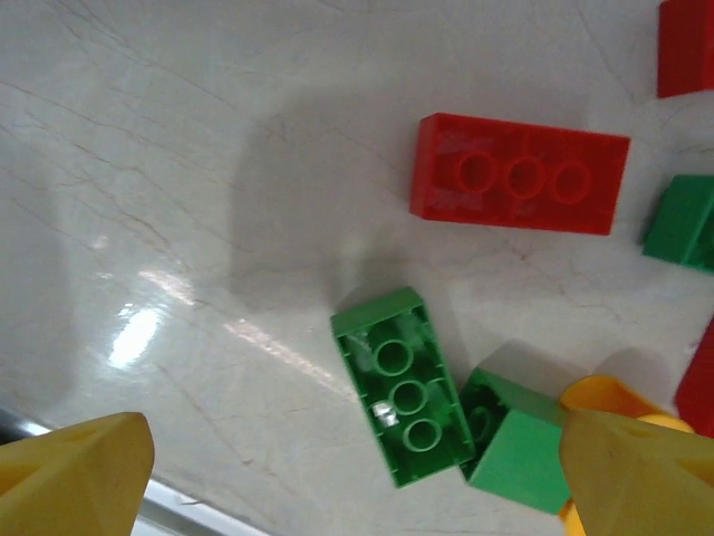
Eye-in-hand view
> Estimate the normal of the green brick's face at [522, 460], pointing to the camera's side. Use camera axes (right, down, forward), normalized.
x=0.09, y=0.24, z=-0.97
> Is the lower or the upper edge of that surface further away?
The lower edge.
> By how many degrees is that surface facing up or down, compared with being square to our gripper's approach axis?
12° up.
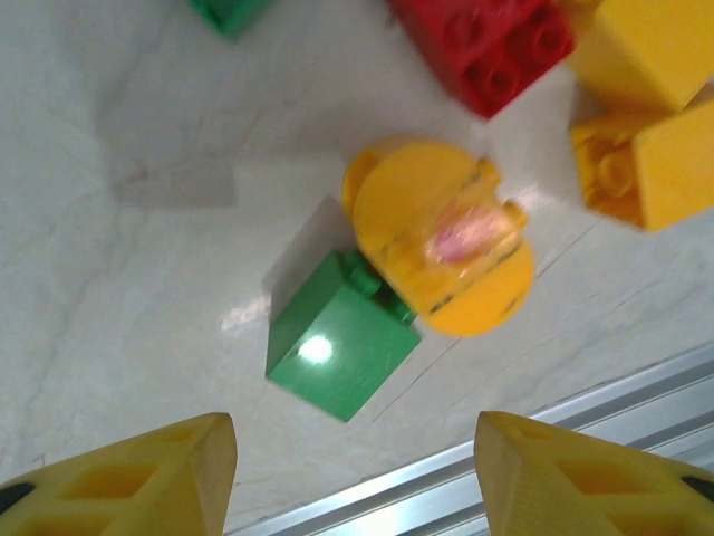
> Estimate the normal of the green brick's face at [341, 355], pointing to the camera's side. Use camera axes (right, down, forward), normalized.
x=0.21, y=0.36, z=-0.91
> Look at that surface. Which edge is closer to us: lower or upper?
The upper edge.
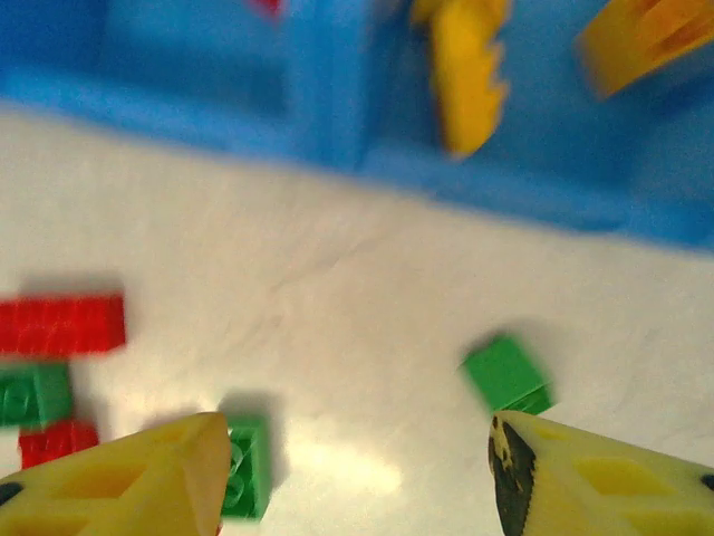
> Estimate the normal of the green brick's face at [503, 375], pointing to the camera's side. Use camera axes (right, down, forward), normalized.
x=-0.44, y=-0.57, z=-0.69
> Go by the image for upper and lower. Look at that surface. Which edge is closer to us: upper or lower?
The lower edge.
